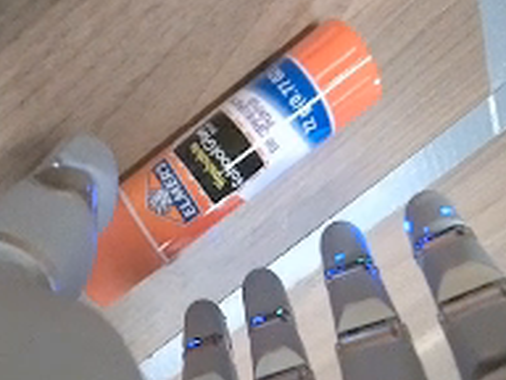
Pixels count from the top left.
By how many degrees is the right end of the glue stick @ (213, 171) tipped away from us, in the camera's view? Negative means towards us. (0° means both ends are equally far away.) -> 5
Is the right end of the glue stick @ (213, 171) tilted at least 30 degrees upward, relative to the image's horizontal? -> Yes.
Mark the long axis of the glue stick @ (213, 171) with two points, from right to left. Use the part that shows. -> (364, 44) and (80, 282)
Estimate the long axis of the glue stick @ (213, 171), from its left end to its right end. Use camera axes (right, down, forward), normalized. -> [0.79, -0.60, 0.12]
